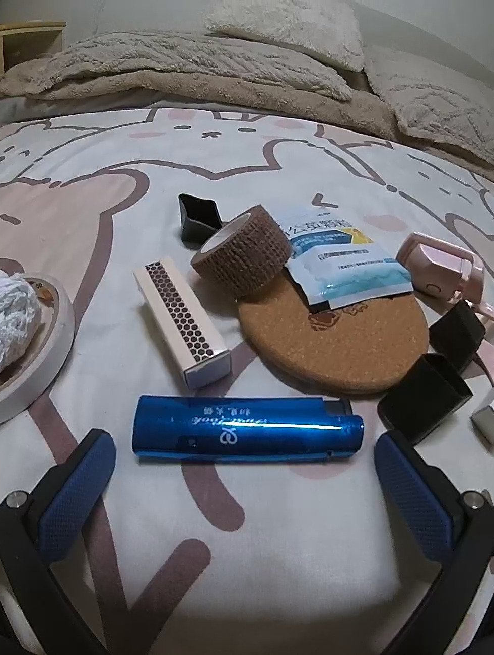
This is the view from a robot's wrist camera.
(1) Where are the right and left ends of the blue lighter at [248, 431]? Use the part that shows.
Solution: [364, 423] and [132, 430]
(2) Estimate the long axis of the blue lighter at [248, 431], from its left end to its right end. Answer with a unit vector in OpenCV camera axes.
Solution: [1.00, -0.01, 0.08]
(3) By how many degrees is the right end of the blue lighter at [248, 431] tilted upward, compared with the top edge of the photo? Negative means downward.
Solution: 2
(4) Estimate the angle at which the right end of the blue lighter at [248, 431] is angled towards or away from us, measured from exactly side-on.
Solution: 5 degrees away from us.
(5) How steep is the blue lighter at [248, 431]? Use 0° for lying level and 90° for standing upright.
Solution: 1 degree.
